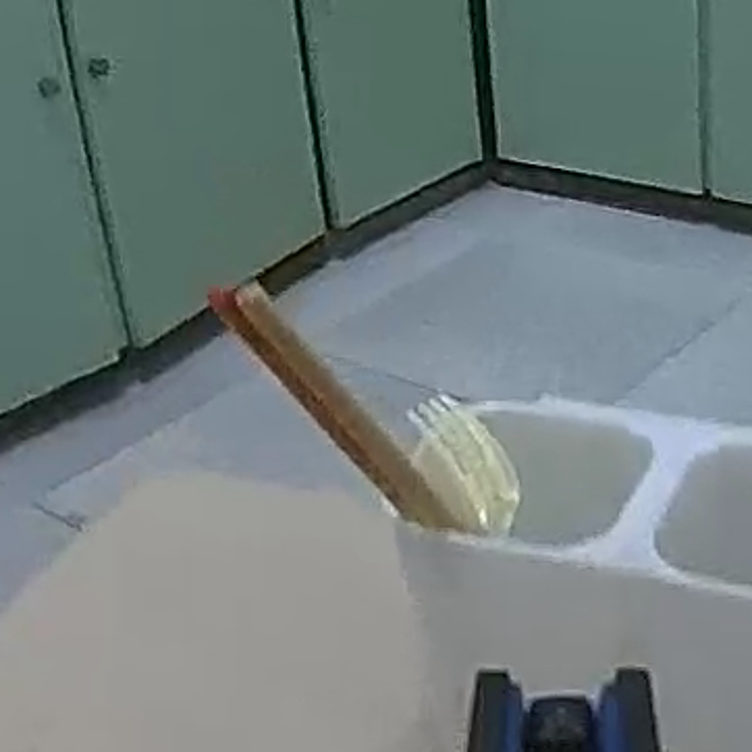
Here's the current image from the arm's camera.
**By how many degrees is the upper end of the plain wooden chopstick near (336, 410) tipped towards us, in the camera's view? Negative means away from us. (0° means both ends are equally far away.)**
38

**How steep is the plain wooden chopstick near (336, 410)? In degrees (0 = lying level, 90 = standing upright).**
62 deg

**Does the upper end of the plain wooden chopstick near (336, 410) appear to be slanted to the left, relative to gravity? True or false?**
true

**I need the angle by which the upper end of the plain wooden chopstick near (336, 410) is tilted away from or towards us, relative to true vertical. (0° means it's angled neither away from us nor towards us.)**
12 deg towards us

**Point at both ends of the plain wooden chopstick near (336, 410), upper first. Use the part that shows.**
(222, 281) and (452, 537)

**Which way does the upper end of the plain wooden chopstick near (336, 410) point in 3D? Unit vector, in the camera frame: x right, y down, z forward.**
[-0.52, -0.61, -0.60]

